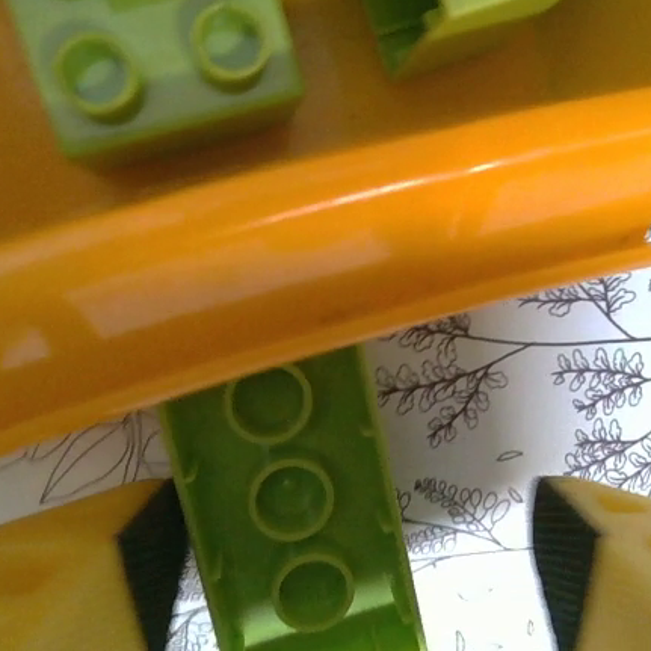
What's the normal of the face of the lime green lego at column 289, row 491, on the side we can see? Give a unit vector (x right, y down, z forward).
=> [0.06, 0.15, -0.99]
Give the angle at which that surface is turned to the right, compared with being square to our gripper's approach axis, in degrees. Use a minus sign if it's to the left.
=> 7
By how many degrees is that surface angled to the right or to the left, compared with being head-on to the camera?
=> 1 degree right
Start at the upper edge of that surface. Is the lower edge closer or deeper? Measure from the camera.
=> deeper
